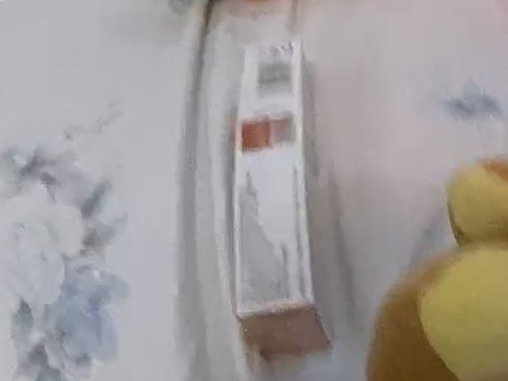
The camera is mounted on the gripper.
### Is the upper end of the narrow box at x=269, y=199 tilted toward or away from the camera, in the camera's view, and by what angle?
away from the camera by 37 deg

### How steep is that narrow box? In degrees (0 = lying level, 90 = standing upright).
2 deg

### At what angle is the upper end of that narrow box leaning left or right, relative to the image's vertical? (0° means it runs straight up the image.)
left by 1 deg

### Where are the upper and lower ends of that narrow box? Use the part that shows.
x=272, y=41 and x=279, y=358

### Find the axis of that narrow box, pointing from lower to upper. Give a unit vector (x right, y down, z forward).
x=-0.01, y=-0.82, z=0.57

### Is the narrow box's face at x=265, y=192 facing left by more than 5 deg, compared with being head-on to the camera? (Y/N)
Y

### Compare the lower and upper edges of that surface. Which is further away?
the upper edge

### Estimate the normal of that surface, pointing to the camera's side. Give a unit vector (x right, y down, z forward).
x=-0.28, y=-0.56, z=-0.78

